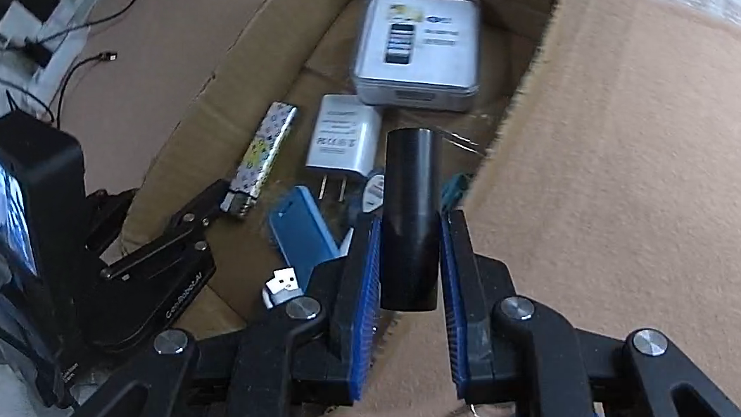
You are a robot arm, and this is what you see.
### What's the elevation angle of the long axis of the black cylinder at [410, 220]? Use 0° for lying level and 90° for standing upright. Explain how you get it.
Ends: lower [409, 311]; upper [410, 128]
Axis, upper to lower (right, down, forward): (-0.01, 1.00, 0.04)
Up: (-0.34, -0.23, -0.91)
Result: 15 degrees

